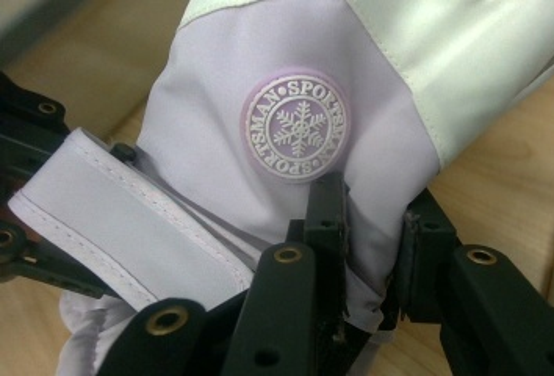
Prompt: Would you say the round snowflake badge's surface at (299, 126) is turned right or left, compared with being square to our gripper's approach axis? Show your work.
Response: Normal (right, down, forward): [0.00, 0.40, -0.92]
Fingers: [0.15, -0.30, 0.94]
Result: Right.

